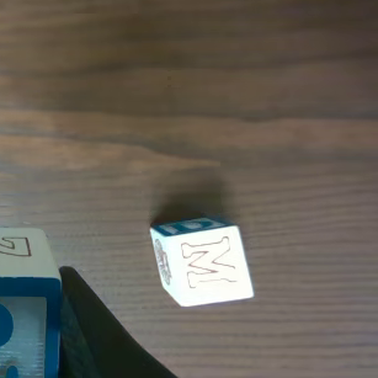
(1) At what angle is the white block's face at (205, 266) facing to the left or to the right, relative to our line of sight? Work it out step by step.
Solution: Normal (right, down, forward): (0.30, 0.06, -0.95)
Result: Right by 19 degrees
